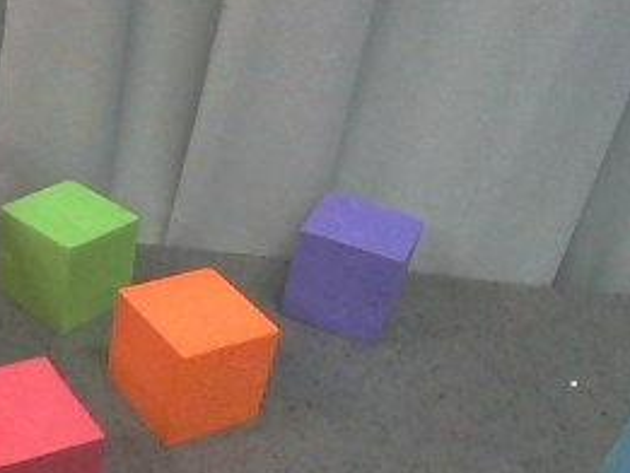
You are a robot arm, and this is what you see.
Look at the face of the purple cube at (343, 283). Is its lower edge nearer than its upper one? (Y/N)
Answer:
N
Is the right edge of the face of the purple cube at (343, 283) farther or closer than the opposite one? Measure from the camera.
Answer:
Closer
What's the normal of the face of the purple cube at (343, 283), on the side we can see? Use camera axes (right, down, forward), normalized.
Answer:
[-0.30, 0.42, -0.86]
